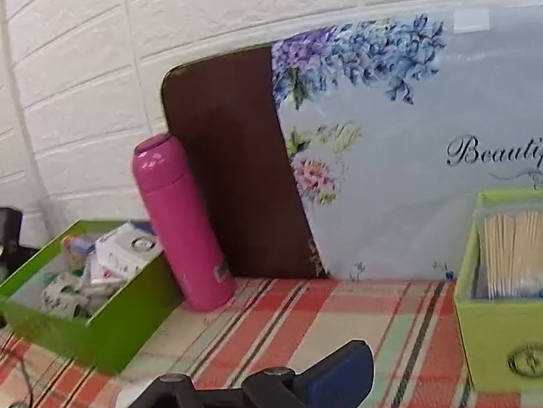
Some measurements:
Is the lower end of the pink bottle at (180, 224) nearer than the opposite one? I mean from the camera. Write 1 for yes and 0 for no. 0
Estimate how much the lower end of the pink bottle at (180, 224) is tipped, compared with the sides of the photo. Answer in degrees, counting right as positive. 21
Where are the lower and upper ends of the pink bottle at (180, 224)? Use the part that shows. (217, 309) and (151, 137)
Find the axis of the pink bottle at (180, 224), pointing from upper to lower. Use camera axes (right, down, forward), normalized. [0.29, 0.88, 0.38]
